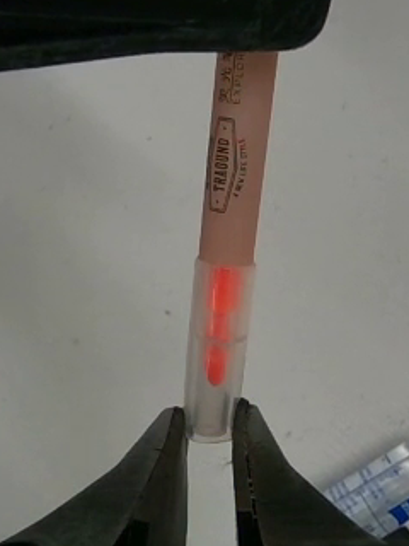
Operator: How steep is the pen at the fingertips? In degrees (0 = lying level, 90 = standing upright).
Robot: 32 deg
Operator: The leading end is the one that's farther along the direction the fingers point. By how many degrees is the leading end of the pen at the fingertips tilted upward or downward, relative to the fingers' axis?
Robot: 67 deg up
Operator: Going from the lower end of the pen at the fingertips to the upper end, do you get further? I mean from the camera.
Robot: no
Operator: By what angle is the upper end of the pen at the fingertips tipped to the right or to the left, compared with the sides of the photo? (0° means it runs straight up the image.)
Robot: 6 deg right
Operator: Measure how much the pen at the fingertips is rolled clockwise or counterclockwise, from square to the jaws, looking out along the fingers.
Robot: 8 deg CW
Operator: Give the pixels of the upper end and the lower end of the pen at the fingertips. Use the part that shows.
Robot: 249,50 and 207,441
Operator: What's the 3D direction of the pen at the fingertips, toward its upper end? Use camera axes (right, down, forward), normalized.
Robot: [0.09, -0.92, -0.38]
